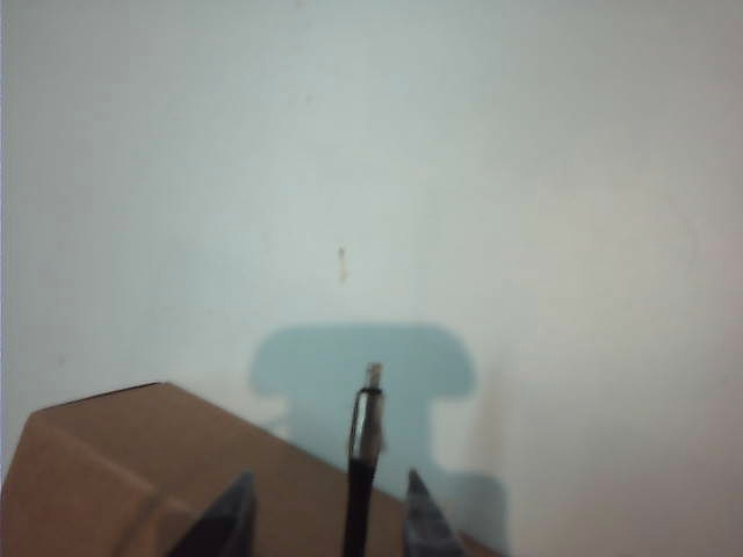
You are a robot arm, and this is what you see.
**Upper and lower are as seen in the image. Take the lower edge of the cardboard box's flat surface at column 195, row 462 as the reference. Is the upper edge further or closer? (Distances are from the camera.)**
further

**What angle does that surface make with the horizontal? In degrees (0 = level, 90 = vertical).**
88 degrees

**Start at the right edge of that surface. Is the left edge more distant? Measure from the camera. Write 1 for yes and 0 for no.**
0

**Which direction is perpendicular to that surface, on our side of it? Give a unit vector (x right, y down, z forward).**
[0.36, -0.93, -0.07]

